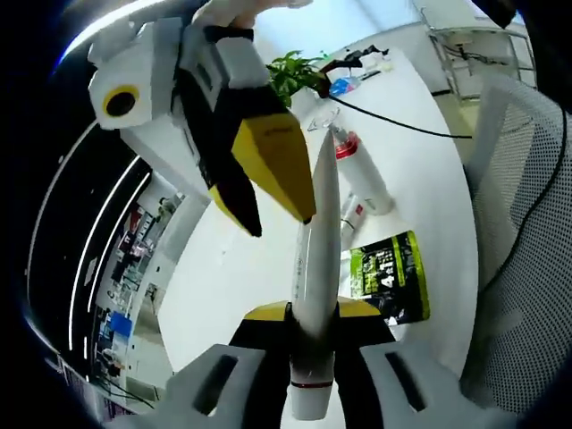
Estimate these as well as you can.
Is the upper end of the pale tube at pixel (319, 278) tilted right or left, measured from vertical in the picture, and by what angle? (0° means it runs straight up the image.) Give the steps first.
Ends: upper (327, 130); lower (302, 419)
Result: right by 5 deg

